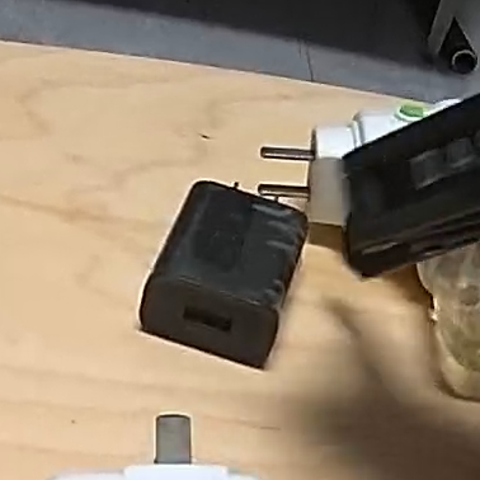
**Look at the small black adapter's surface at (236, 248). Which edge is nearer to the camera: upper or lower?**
The lower edge.

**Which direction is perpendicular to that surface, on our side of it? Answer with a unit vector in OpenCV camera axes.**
(0.18, -0.77, -0.61)

